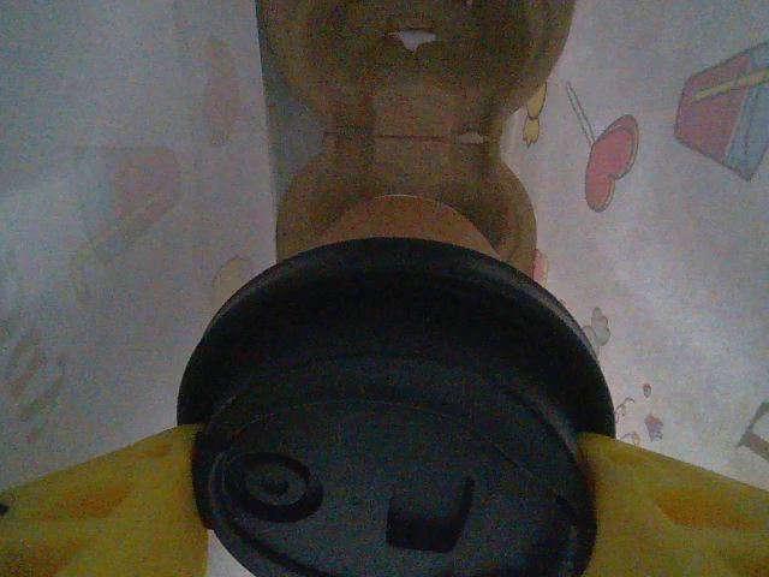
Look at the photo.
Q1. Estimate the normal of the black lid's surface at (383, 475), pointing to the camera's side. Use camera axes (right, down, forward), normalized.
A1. [-0.08, 0.48, -0.88]

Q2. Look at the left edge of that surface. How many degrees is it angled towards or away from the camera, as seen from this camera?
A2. Away from the camera by 7 degrees

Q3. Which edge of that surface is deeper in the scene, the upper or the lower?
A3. The lower edge

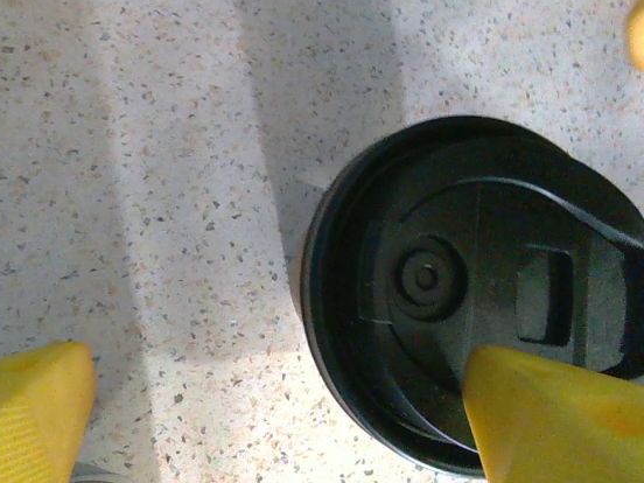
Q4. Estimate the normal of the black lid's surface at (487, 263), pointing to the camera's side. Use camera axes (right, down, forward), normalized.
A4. [0.27, -0.02, -0.96]

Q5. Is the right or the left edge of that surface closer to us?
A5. The left edge

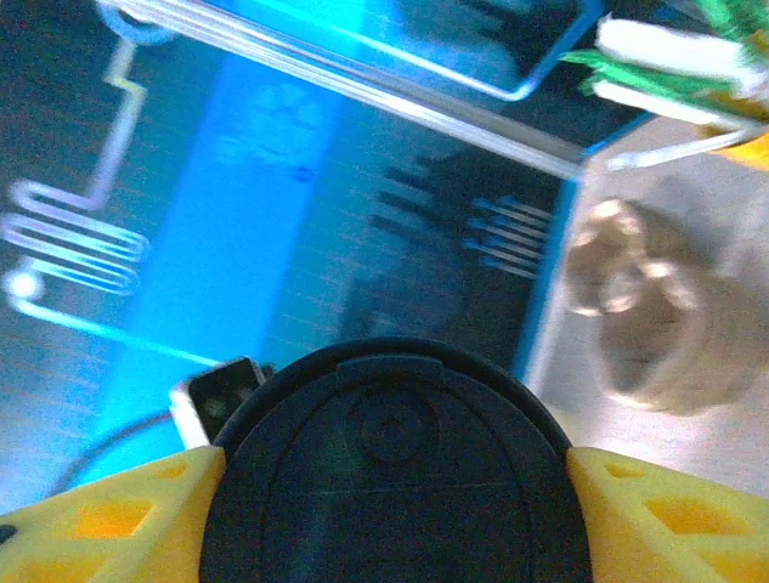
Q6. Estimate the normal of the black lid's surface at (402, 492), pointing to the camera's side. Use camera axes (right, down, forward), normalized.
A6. [0.01, -0.46, -0.89]

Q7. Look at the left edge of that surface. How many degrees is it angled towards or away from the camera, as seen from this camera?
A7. Towards the camera by 3 degrees

